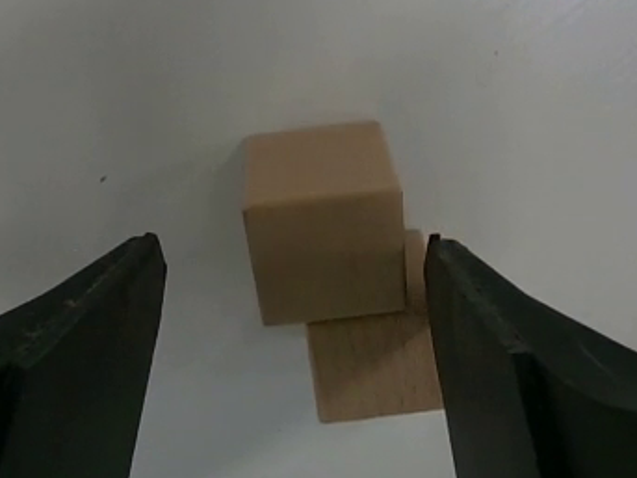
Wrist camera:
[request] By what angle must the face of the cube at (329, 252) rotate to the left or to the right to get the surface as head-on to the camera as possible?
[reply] turn it to the left by 4°
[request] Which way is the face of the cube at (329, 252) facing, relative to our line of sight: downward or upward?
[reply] downward
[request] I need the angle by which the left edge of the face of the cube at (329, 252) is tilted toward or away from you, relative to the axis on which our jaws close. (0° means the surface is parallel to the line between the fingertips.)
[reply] toward me by 2°
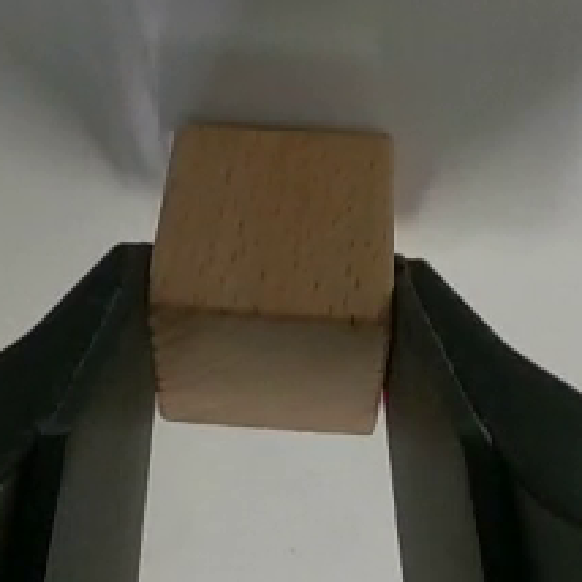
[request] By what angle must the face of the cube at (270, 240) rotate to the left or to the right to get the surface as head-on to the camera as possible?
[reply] turn it to the left by 1°
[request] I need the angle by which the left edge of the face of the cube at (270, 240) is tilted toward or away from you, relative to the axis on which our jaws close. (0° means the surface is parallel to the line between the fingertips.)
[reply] toward me by 1°
